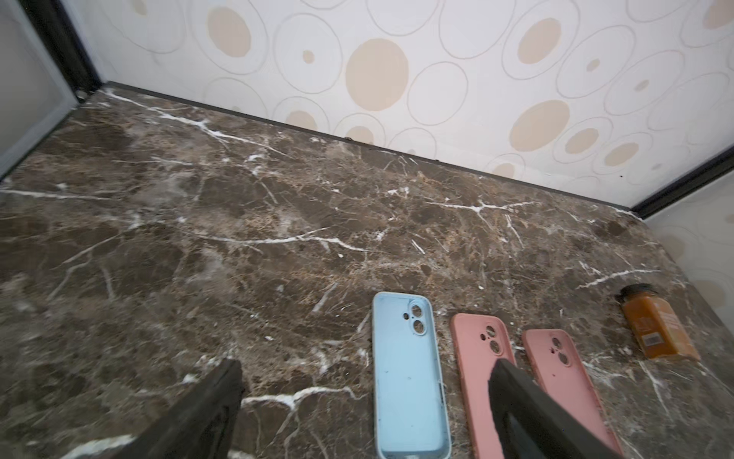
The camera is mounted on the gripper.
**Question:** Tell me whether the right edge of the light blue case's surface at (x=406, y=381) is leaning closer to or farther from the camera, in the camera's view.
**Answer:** farther

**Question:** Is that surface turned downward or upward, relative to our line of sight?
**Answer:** up

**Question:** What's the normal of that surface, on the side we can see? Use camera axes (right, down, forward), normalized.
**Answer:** (0.29, -0.56, -0.78)

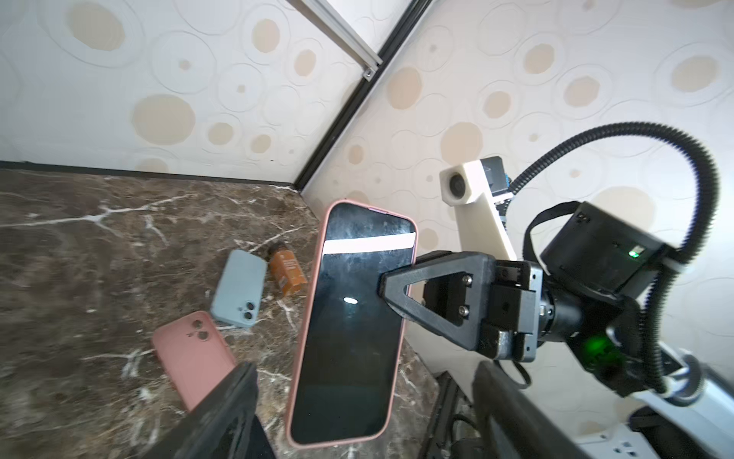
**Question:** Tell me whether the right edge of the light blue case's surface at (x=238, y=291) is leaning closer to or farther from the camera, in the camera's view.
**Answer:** farther

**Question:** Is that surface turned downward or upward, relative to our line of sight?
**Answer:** up

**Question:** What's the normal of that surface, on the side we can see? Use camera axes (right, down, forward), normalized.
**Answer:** (0.62, -0.67, -0.41)

